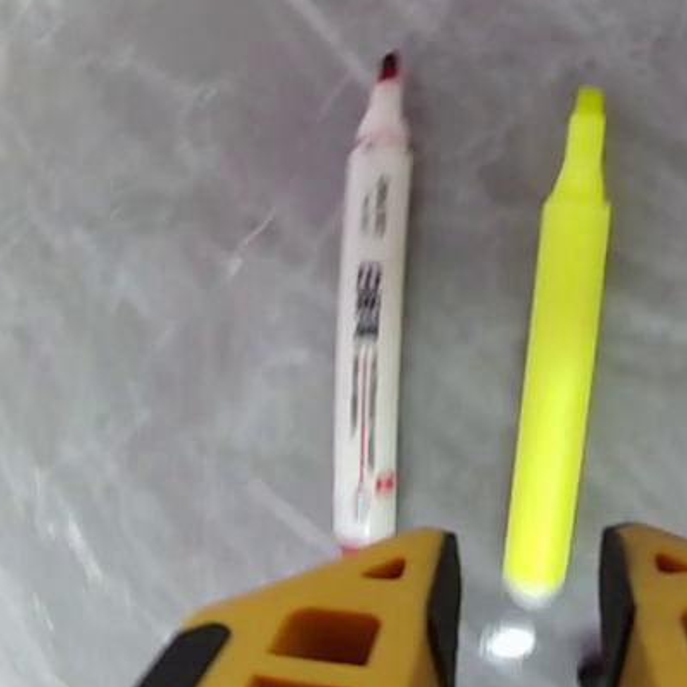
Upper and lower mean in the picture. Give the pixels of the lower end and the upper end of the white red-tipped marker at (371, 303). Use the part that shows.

(367, 549) and (389, 53)

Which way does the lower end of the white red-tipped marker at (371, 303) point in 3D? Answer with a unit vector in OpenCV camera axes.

[-0.04, 0.98, 0.17]

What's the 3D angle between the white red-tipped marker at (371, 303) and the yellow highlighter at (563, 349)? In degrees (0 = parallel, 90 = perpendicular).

3°

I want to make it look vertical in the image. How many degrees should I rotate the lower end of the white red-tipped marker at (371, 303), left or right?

turn it right by 2°

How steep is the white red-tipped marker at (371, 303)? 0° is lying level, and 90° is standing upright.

0°

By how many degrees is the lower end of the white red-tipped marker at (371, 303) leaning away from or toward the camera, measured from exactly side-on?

away by 8°

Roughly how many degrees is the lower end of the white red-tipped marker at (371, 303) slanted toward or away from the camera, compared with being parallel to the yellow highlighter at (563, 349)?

0°

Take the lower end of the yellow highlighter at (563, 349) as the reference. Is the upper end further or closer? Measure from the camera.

closer

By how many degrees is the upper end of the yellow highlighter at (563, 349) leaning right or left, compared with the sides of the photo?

right by 7°

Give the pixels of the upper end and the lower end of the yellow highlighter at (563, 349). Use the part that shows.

(591, 87) and (531, 606)

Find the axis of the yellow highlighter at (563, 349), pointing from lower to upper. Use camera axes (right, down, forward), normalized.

[0.09, -0.98, -0.17]

